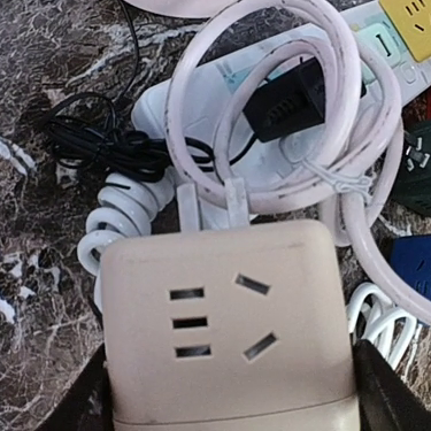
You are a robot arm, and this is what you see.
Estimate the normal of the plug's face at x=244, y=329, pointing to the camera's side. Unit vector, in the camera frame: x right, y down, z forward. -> (0.00, -0.26, -0.97)
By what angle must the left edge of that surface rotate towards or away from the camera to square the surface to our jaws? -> turn it away from the camera by 4 degrees
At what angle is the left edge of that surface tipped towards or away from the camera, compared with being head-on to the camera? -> towards by 4 degrees
